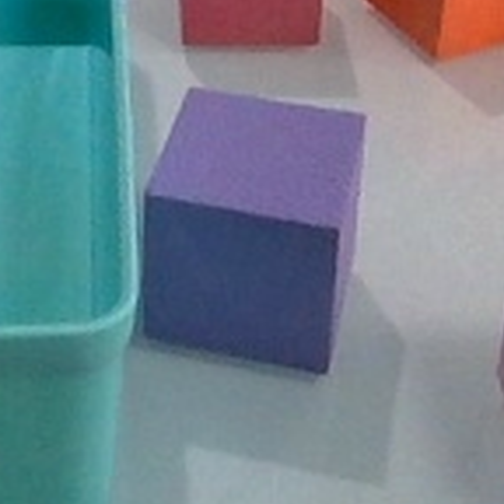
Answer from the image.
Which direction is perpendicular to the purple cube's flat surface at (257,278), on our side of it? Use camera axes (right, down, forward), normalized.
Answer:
[-0.21, 0.66, -0.73]
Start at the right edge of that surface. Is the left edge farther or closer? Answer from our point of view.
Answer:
Farther.
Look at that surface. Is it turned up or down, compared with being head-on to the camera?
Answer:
Down.
